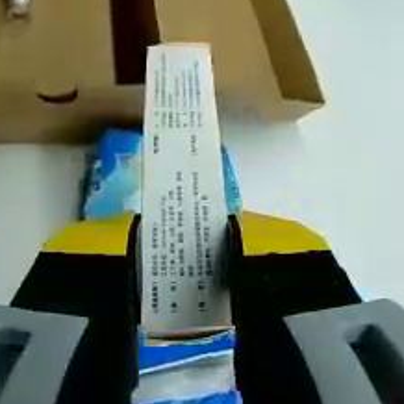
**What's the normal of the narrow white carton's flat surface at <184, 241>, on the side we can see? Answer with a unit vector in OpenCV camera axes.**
(0.07, -0.39, -0.92)

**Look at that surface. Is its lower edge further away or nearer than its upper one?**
nearer

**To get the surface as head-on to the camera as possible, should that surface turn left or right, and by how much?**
turn it left by 2 deg

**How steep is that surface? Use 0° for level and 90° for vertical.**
11 deg

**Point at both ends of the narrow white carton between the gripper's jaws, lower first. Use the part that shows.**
<186, 336> and <177, 45>

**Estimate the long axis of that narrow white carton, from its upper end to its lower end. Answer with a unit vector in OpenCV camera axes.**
(0.06, 0.93, -0.37)

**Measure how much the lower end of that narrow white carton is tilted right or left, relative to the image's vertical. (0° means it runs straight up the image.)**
right by 2 deg

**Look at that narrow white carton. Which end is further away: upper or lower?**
upper

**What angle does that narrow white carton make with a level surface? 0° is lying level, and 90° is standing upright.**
7 deg

